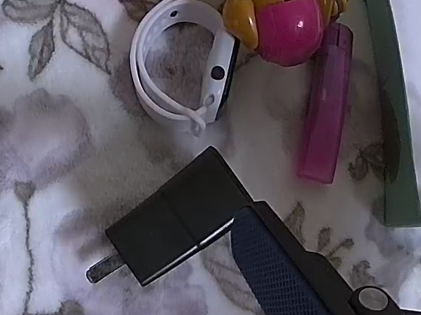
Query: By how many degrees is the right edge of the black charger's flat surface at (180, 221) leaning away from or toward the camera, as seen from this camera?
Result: 4 deg away
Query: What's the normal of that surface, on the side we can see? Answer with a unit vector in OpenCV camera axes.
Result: x=0.14, y=-0.13, z=-0.98
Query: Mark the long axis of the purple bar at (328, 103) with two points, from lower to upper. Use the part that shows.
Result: (312, 181) and (338, 23)
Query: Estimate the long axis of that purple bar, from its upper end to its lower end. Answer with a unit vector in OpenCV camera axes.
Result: x=-0.27, y=0.94, z=-0.18
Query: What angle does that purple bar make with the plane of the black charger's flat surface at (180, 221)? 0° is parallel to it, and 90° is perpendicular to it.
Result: 1 deg
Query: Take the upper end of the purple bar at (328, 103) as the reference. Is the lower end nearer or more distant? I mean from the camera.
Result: Nearer
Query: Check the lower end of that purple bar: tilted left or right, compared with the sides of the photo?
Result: Left
